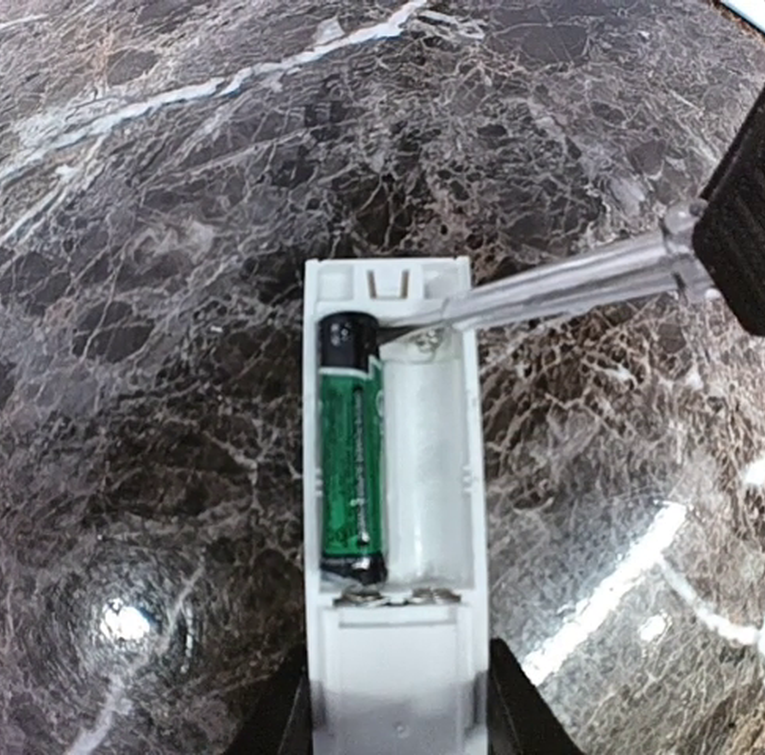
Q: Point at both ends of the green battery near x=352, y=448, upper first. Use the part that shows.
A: x=350, y=312 and x=356, y=584
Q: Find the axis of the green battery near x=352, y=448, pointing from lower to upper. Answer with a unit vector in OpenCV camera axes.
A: [-0.03, -0.94, 0.33]
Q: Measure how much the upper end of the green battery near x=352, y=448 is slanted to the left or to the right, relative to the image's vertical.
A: 1 deg left.
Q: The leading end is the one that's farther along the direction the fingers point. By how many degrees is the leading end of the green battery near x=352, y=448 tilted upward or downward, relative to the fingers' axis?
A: 47 deg up.
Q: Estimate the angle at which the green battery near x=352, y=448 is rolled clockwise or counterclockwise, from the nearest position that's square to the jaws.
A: 2 deg CCW.
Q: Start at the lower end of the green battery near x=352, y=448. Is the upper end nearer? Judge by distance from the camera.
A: No.
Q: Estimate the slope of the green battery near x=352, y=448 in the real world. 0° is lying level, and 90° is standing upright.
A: 6 deg.
